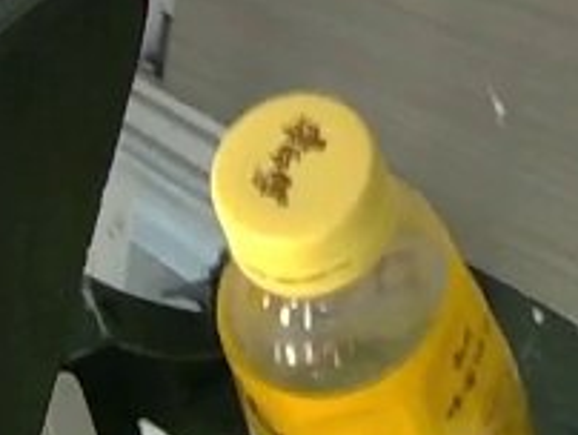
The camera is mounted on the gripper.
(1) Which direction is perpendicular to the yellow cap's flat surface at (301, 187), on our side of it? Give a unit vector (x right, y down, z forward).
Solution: (-0.16, -0.15, -0.98)
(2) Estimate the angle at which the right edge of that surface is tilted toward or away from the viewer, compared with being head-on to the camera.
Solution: toward by 9 degrees
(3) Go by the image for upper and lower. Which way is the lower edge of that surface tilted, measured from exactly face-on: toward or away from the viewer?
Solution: toward
